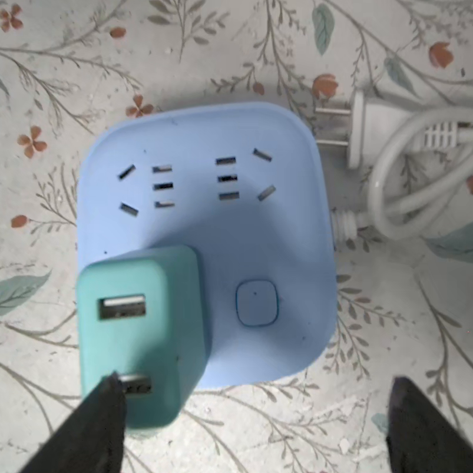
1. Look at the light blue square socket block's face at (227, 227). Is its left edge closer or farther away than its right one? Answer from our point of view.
farther away
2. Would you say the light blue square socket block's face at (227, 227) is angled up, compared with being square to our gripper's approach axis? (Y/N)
Y
